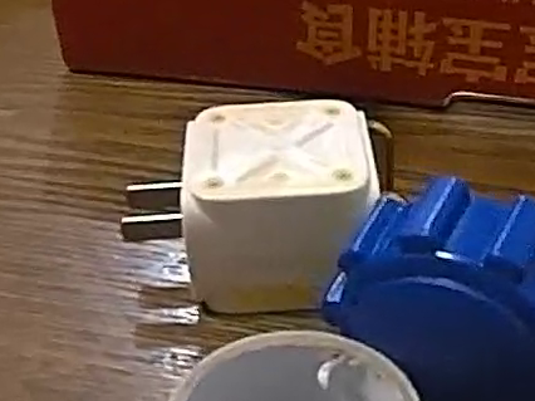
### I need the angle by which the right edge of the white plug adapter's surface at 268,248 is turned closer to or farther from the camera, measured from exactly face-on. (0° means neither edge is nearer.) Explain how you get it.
Normal (right, down, forward): [0.01, 0.53, -0.85]
Result: 1 degree farther

